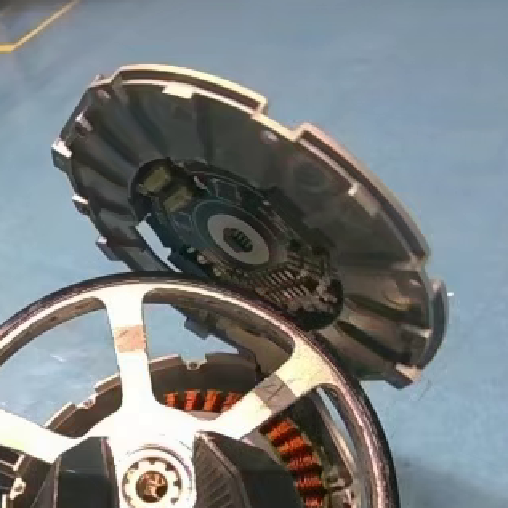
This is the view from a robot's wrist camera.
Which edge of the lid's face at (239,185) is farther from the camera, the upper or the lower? The lower edge
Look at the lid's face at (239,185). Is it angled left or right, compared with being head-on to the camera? Left
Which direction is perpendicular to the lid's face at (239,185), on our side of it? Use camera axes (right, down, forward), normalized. (-0.53, 0.70, -0.48)
